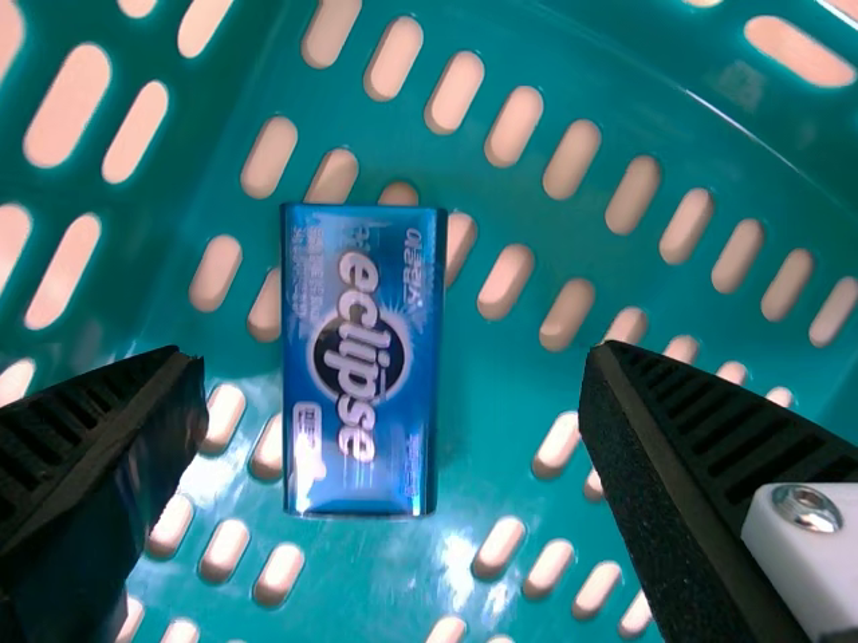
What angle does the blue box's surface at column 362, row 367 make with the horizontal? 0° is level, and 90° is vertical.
2 degrees.

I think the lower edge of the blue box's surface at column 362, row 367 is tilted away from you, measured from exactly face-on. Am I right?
Yes.

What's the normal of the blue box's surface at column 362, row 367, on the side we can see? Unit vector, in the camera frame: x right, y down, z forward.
(0.05, 0.17, -0.98)

